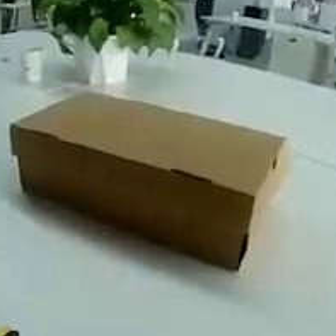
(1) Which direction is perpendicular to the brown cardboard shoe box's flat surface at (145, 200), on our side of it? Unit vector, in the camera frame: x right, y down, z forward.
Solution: [-0.45, 0.44, -0.78]
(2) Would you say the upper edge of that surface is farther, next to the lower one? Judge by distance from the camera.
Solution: No
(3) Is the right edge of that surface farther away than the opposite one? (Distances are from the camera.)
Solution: No
